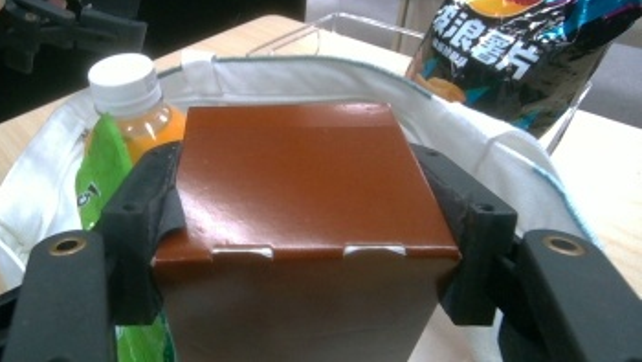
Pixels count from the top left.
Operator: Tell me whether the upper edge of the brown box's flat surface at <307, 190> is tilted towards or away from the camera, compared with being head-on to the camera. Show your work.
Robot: Normal (right, down, forward): x=0.11, y=-0.72, z=-0.69
Result: Away
